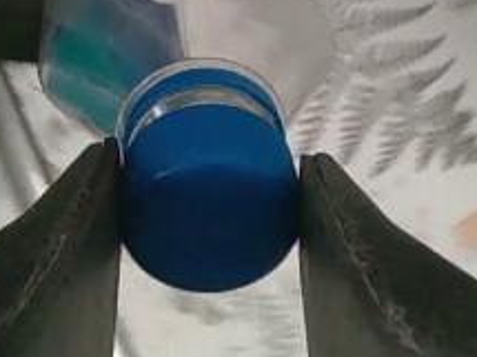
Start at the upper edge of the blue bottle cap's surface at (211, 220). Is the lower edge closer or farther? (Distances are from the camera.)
farther
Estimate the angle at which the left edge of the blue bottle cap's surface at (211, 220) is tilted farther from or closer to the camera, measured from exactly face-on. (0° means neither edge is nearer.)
7 deg closer
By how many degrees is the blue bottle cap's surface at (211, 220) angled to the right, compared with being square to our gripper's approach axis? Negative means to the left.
7
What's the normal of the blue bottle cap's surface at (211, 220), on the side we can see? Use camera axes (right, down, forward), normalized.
x=0.13, y=0.58, z=-0.80
